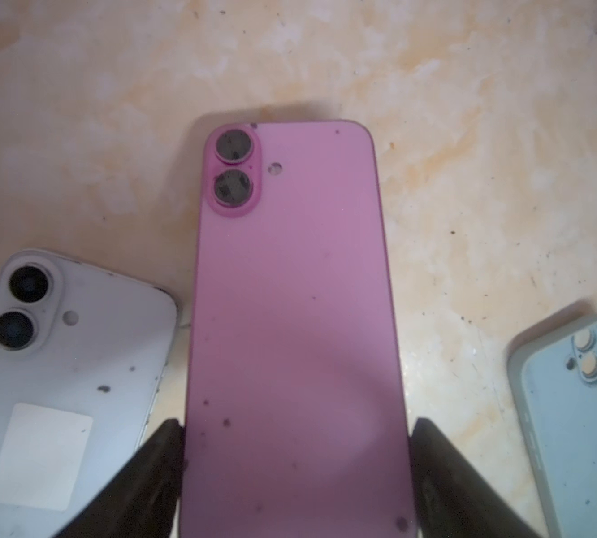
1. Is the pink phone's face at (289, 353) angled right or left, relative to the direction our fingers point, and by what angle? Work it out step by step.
Normal (right, down, forward): x=0.00, y=-0.30, z=-0.95
Fingers: x=-0.02, y=-0.46, z=0.89
Result: Left by 1 deg.
